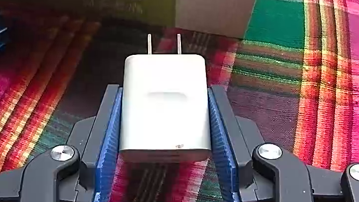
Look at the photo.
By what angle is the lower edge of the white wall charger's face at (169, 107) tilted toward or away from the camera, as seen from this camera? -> Toward by 23 degrees
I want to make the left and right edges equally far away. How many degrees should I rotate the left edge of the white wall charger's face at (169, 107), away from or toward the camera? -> 0 degrees
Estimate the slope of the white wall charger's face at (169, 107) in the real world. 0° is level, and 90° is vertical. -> 1 degree
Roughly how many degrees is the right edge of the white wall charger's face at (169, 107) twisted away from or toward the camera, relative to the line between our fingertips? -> Toward by 1 degree
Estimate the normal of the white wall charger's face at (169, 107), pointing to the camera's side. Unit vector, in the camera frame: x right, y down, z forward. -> x=0.03, y=-0.41, z=-0.91
